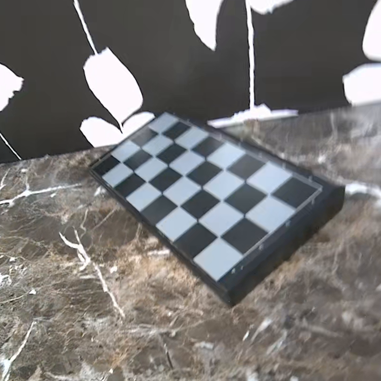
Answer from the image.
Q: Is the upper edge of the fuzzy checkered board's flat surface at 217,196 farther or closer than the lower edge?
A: Farther.
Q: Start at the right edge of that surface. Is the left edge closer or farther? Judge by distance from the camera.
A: Farther.
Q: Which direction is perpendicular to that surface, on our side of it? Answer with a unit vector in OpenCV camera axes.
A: x=-0.24, y=-0.74, z=-0.63
